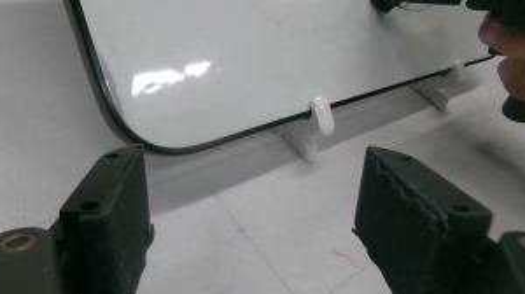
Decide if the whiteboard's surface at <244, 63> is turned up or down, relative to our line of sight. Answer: up
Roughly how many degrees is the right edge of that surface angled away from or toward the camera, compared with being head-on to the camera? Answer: 38 degrees away from the camera
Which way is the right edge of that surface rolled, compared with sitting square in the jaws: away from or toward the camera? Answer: away from the camera
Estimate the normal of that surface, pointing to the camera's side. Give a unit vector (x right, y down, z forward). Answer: [0.63, -0.11, -0.77]
